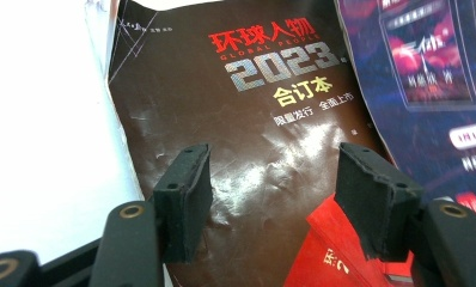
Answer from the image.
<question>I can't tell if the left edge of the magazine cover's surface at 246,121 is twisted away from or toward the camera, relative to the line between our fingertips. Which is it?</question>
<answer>toward</answer>
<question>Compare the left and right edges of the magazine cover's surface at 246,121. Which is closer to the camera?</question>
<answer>left</answer>
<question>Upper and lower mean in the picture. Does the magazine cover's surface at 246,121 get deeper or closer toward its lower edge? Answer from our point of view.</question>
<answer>closer</answer>
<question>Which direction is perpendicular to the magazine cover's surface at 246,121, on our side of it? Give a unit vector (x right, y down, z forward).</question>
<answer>[0.11, -0.47, -0.87]</answer>
